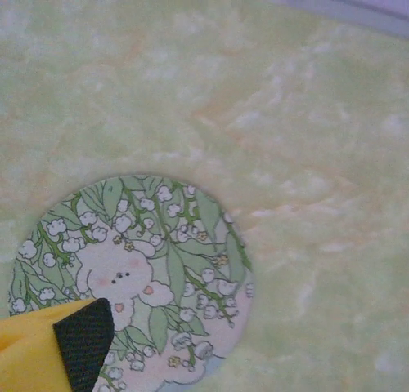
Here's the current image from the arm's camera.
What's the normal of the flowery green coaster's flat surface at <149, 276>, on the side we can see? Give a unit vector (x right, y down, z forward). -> x=0.01, y=-0.04, z=-1.00
